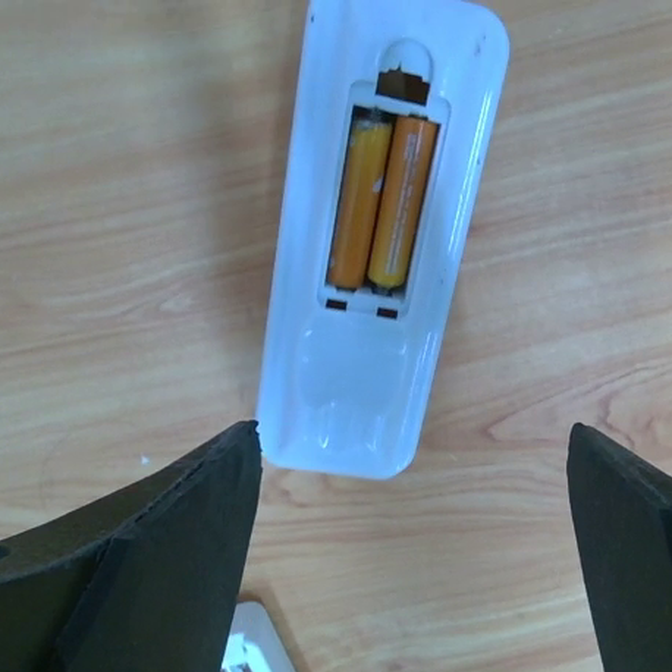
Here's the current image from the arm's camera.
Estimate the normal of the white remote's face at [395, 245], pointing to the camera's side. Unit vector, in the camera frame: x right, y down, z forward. [0.00, 0.37, -0.93]
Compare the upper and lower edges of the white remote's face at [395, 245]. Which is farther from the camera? The lower edge.
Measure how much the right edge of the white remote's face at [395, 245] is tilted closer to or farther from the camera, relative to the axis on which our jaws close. 7 deg farther from the camera.
